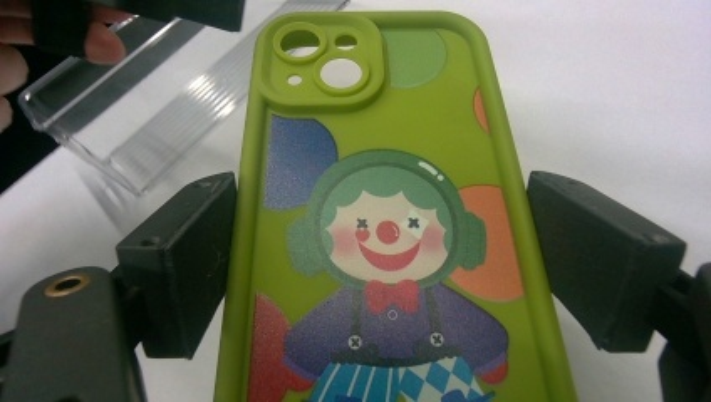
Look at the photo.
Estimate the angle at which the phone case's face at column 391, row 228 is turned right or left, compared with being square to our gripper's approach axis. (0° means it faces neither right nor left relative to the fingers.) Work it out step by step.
Normal (right, down, forward): x=0.02, y=-0.42, z=-0.91
Fingers: x=-0.01, y=-0.31, z=0.95
Result: 1° right
